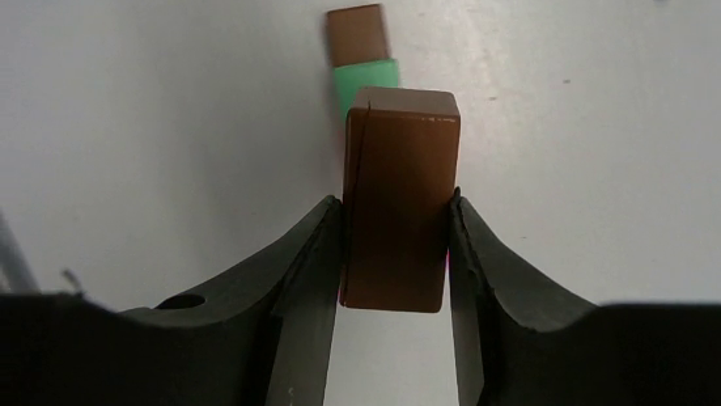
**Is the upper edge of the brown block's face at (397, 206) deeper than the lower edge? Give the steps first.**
Normal (right, down, forward): x=-0.10, y=0.42, z=-0.90
Result: no

